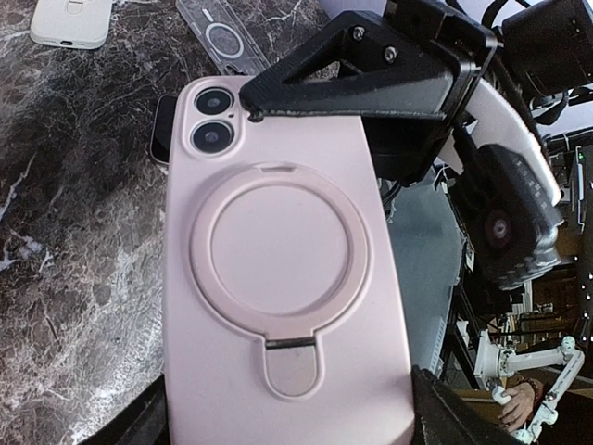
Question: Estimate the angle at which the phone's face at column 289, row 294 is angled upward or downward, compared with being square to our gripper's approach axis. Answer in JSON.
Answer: {"direction": "up", "degrees": 44}

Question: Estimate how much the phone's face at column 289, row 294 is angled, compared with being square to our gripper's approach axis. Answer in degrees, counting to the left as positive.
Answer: -9

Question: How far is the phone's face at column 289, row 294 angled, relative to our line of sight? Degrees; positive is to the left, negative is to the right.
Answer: -5

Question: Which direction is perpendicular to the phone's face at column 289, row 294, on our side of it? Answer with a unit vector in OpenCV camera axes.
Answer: (0.11, -0.35, -0.93)

